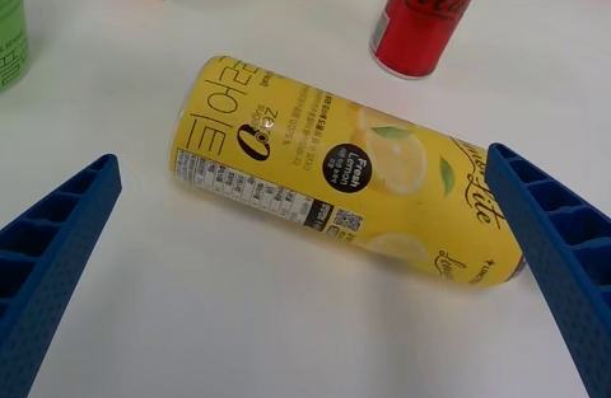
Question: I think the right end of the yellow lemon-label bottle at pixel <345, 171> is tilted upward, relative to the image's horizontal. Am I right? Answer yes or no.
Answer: no

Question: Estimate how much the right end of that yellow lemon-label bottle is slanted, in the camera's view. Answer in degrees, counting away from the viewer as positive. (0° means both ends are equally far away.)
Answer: 7

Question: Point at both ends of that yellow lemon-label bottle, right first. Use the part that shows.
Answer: <526, 248> and <186, 102>

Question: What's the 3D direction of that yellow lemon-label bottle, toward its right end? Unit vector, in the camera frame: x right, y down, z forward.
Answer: x=0.92, y=0.38, z=0.06

